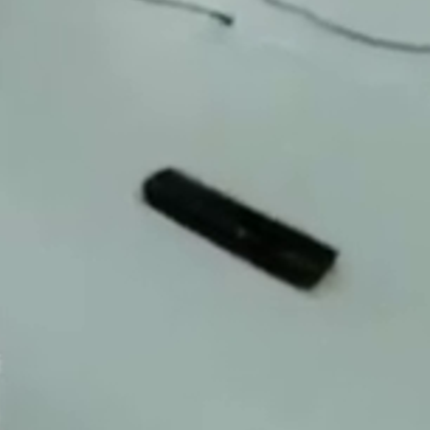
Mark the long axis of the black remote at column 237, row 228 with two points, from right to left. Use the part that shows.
column 328, row 274 and column 147, row 179
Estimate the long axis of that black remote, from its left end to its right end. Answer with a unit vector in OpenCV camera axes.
x=0.77, y=0.42, z=-0.47
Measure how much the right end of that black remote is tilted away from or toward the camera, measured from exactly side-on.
27° toward the camera
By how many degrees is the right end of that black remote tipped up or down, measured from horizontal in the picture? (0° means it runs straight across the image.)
28° down
